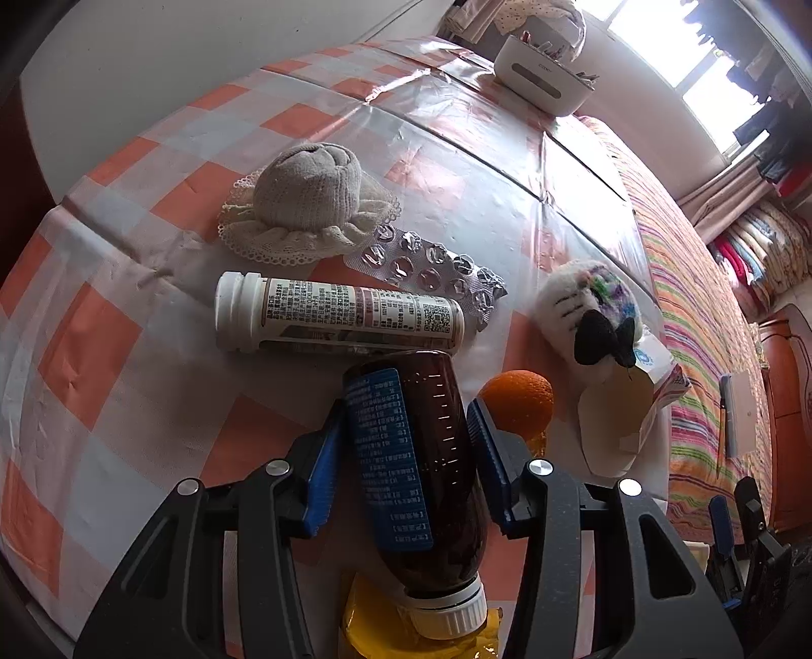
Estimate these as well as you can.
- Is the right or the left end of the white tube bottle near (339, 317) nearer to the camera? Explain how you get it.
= Ends: left (214, 307); right (465, 329)
Axis, right to left (right, down, forward): [-0.92, -0.08, -0.37]
Result: The left end.
